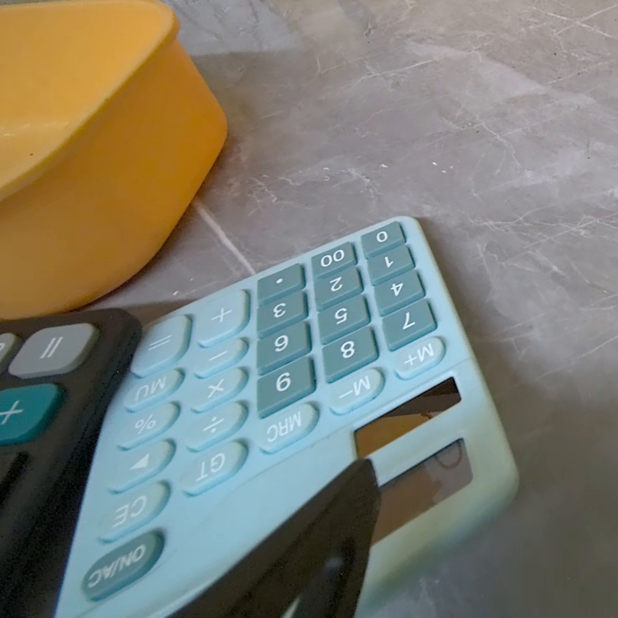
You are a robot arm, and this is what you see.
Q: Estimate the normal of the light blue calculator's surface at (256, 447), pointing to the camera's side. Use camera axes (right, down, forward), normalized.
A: (-0.44, -0.60, -0.67)
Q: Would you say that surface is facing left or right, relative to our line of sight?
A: Left
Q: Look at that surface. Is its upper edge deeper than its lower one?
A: Yes
